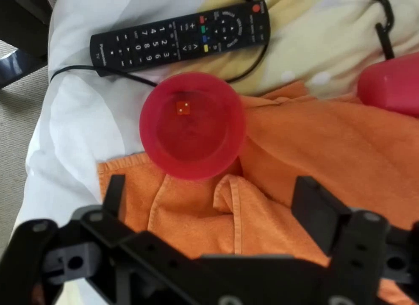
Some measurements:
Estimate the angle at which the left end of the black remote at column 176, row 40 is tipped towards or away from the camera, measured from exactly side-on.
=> Towards by 2 degrees
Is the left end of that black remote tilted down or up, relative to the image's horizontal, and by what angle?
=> Down by 11 degrees
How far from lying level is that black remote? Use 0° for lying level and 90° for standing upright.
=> 2 degrees
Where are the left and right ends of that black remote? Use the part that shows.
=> column 90, row 56 and column 269, row 22
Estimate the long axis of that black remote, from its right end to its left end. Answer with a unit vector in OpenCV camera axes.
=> (-0.99, 0.15, -0.08)
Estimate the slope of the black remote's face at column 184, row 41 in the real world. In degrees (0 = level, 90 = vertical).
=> 8 degrees
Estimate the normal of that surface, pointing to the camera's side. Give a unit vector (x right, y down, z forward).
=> (0.11, 0.22, -0.97)
